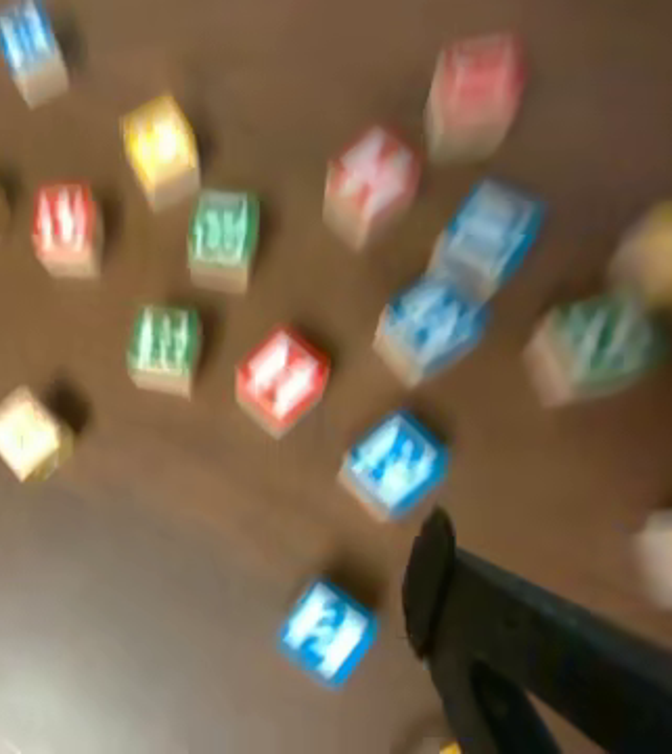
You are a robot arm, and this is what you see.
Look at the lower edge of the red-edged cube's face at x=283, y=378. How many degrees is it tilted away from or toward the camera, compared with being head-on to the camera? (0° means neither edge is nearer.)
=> toward by 12 deg
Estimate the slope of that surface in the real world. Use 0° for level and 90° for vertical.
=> 0 deg
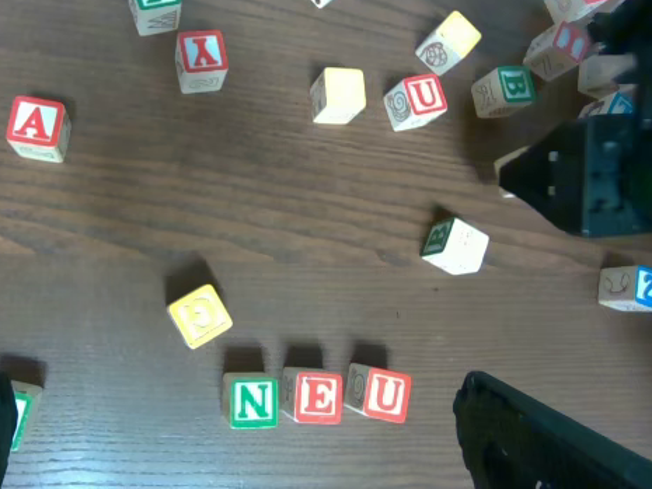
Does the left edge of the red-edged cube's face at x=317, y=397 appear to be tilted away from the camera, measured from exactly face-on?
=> no
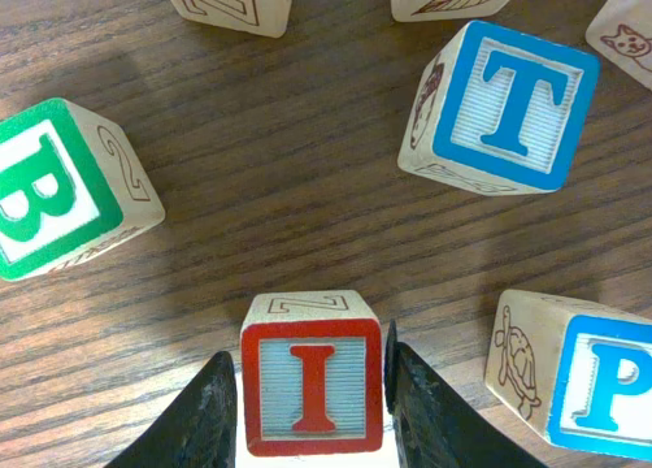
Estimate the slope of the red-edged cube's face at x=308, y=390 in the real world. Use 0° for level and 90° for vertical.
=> 2 deg
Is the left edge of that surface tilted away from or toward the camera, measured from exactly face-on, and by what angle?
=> 0 deg
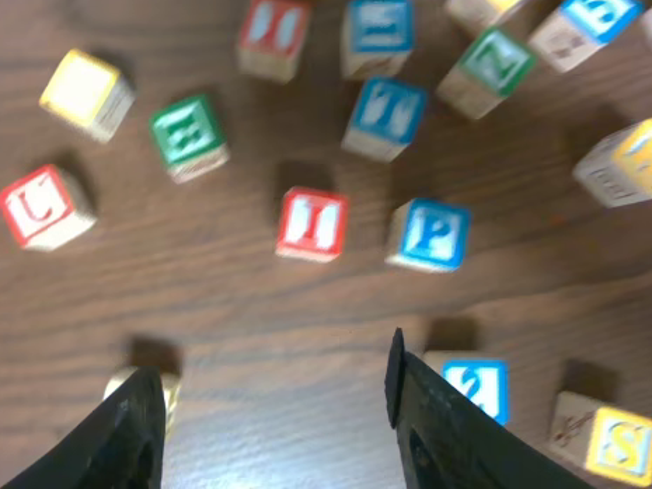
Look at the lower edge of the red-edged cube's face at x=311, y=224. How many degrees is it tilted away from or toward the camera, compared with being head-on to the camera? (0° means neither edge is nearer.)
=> toward by 7 deg
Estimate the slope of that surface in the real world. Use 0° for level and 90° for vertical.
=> 1 deg
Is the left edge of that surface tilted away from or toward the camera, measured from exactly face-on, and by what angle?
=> toward by 5 deg
